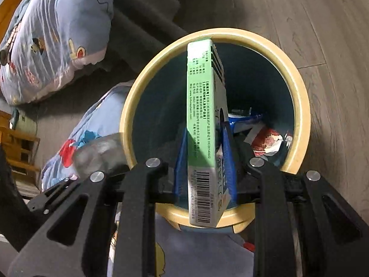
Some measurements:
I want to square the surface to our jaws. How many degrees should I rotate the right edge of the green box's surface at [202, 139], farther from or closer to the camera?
turn it 16 degrees farther from the camera
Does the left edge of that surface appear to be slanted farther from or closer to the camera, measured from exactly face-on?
farther
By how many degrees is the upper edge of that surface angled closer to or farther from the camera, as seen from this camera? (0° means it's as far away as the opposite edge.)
2 degrees closer
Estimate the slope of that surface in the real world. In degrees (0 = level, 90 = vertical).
13 degrees
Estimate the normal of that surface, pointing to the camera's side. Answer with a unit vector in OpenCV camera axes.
[-0.38, 0.02, -0.92]
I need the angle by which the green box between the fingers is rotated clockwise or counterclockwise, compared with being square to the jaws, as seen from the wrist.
1 degree CCW
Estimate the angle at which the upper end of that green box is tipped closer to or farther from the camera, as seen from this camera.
0 degrees
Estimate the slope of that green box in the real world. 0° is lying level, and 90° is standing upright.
10 degrees
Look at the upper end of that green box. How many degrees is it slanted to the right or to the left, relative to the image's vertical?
1 degree left
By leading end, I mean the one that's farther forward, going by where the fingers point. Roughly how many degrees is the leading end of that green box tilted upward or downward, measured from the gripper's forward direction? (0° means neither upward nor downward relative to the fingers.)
59 degrees up
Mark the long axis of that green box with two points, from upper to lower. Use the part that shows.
[204, 39] and [208, 228]
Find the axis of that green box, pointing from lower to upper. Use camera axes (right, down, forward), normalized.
[0.00, -1.00, -0.01]
